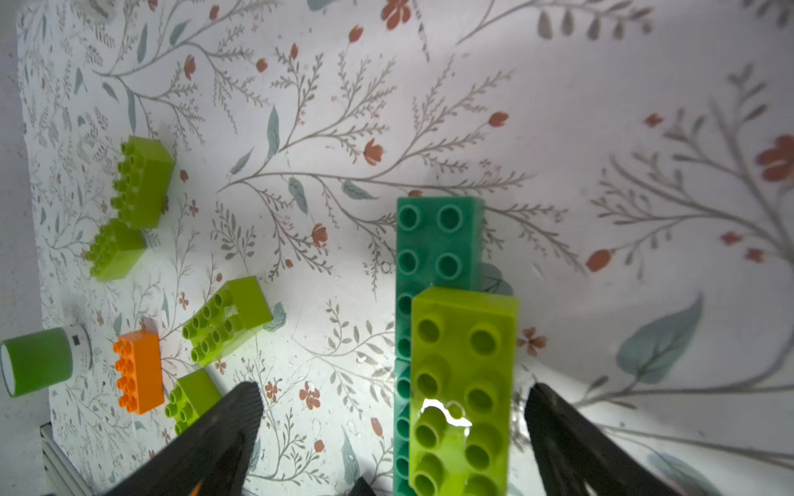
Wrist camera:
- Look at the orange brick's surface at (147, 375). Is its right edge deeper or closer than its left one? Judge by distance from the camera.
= deeper
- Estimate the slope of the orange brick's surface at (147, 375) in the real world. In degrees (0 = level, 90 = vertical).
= 89 degrees
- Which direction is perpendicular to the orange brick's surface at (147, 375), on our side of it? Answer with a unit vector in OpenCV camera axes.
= [0.89, 0.00, -0.45]
